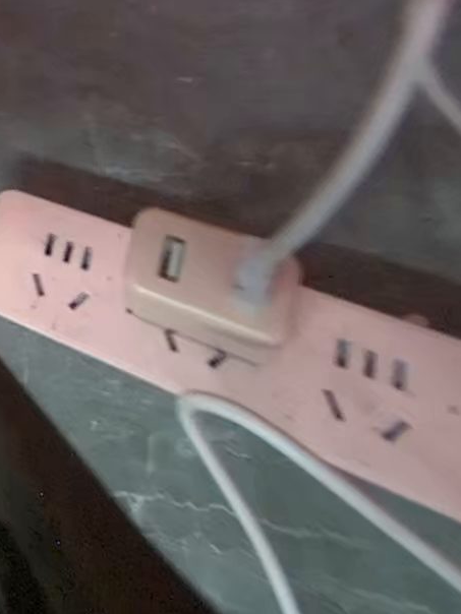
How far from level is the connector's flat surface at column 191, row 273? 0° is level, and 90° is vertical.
3°
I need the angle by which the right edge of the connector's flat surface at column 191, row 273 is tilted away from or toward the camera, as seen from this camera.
1° away
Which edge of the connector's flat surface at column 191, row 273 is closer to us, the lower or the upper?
lower
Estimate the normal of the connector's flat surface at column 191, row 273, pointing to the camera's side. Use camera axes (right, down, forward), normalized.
(0.04, -0.17, -0.98)
